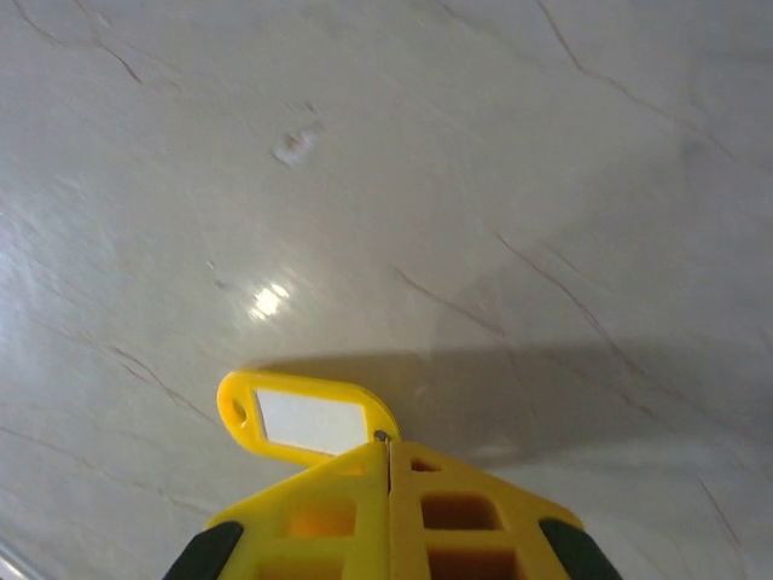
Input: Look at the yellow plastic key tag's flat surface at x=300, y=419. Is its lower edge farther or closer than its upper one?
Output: farther
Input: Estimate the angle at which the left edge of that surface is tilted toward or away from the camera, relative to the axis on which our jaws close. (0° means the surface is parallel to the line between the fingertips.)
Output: away by 14 deg
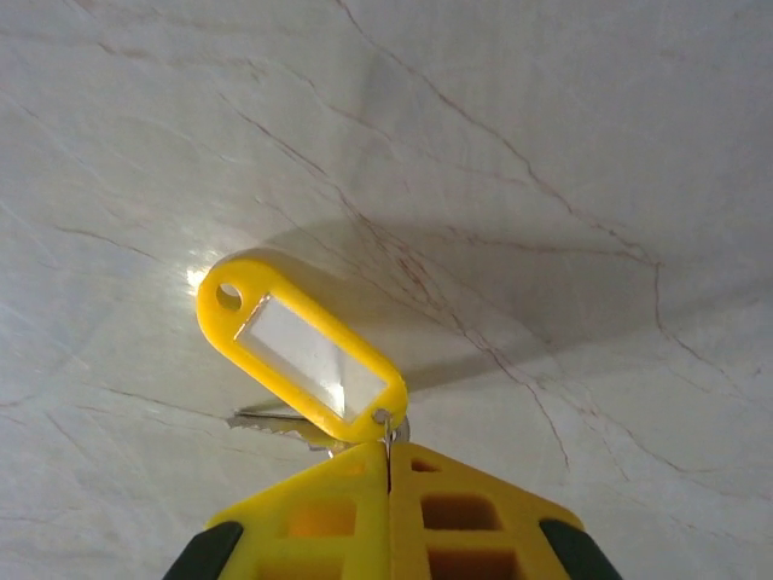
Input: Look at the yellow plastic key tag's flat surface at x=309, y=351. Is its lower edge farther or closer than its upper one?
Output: farther
